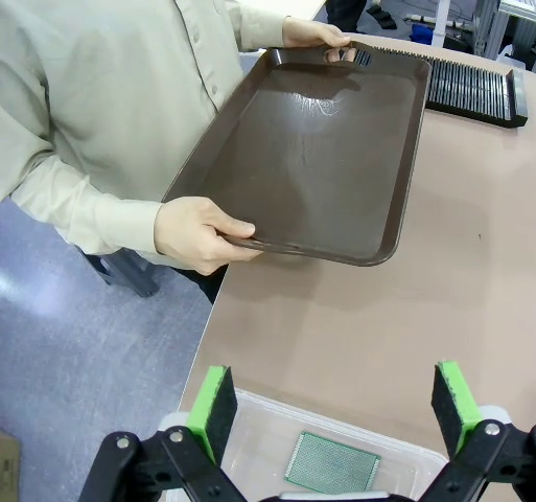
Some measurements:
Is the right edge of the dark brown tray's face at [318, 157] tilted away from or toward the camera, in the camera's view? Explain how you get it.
Normal (right, down, forward): [-0.27, -0.46, -0.84]
Result: Toward

